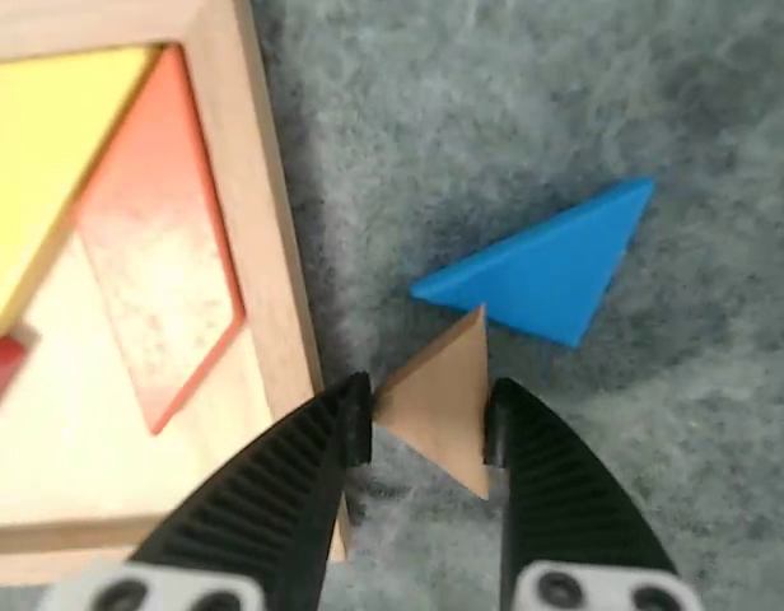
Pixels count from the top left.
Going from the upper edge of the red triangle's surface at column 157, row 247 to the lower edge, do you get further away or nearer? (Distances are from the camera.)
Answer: Further away
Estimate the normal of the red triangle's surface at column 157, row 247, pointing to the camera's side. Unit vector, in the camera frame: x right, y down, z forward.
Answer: (-0.04, 0.38, -0.92)
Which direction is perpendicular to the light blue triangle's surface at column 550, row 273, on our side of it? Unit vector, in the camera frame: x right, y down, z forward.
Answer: (-0.09, 0.37, -0.93)
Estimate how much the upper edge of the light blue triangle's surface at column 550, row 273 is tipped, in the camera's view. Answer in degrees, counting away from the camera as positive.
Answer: -19
